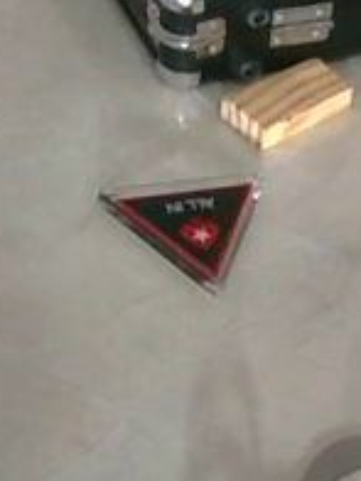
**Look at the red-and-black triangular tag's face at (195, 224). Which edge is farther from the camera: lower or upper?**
Upper.

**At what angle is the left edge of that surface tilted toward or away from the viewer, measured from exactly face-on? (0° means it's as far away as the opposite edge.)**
Toward by 4 degrees.

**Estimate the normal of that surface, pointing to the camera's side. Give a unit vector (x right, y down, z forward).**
x=0.04, y=-0.67, z=-0.74

